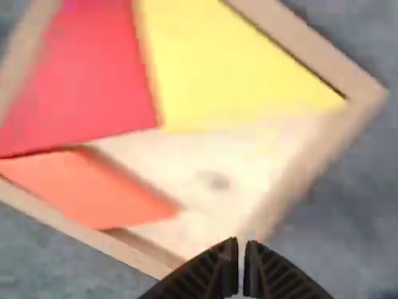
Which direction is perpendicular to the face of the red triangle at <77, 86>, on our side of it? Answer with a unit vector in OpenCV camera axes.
x=-0.13, y=0.27, z=-0.95

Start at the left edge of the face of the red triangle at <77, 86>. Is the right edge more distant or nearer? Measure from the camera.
nearer

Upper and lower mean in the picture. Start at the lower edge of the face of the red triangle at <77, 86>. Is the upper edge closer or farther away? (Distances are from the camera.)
closer

